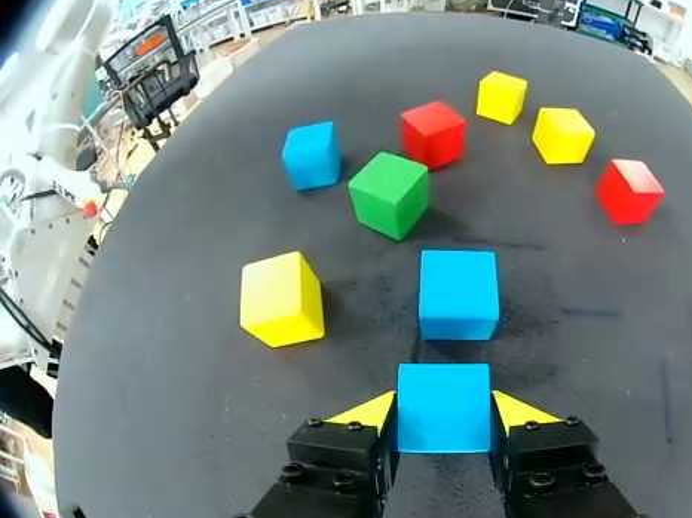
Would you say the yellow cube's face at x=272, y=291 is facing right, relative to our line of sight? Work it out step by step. Normal (right, down, forward): [-0.23, -0.51, -0.83]
Result: no
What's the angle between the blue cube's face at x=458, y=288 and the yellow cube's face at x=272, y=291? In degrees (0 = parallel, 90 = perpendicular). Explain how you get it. Normal (right, down, forward): [-0.27, -0.49, -0.83]
Other normal: [-0.23, -0.51, -0.83]
Result: 2 degrees
